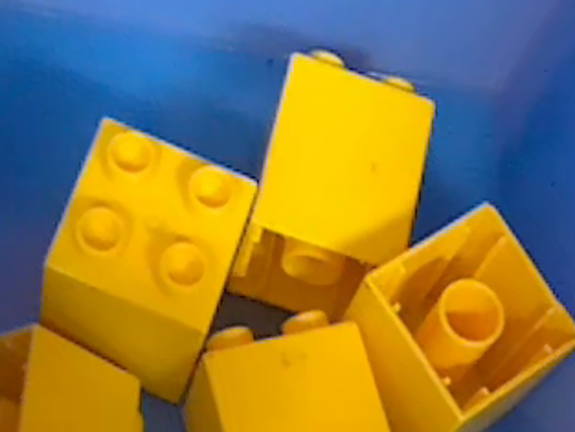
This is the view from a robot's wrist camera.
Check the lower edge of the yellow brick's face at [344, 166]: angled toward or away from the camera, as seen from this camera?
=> Toward.
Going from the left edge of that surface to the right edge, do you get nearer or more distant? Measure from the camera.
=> More distant.
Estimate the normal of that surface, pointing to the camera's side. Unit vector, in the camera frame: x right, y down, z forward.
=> (0.21, -0.42, -0.88)
